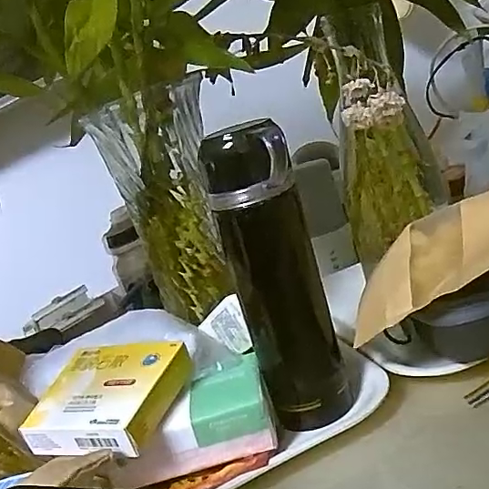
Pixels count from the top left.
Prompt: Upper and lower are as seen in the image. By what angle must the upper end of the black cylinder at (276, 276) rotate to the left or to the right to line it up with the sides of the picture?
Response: turn it 15° right

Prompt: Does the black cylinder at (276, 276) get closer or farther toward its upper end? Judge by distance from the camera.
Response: closer

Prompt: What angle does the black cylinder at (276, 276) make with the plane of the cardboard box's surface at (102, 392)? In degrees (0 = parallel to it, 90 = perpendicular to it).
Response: 81°

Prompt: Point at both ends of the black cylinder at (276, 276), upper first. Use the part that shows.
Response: (239, 125) and (319, 428)

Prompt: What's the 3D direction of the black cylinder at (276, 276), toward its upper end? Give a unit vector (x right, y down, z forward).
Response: [-0.27, -0.93, -0.26]

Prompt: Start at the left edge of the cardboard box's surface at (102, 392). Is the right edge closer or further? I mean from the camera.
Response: closer

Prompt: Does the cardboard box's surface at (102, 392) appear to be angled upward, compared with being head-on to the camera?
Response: yes

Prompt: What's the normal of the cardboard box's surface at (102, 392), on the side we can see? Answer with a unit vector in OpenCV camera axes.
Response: [-0.26, -0.88, -0.41]

